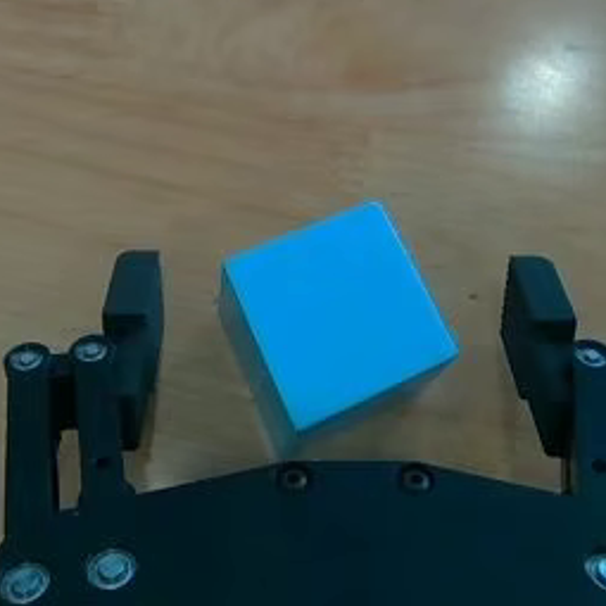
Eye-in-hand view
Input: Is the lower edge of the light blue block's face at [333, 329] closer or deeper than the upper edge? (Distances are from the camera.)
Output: closer
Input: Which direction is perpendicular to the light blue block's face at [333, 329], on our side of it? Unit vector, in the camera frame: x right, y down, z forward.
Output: x=0.10, y=-0.28, z=-0.95
